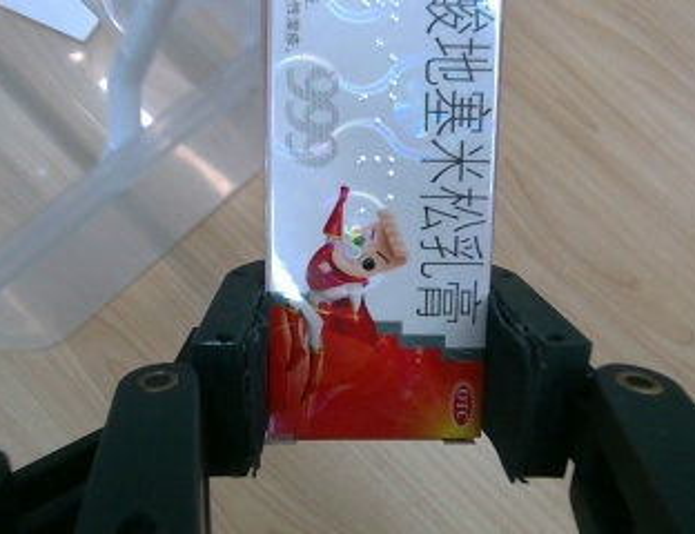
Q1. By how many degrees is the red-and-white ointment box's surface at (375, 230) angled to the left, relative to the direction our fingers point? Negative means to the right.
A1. 1

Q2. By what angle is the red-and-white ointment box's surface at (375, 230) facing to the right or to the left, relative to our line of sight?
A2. 5 degrees right

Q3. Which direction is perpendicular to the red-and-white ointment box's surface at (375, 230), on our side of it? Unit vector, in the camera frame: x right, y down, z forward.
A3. [0.04, 0.06, -1.00]

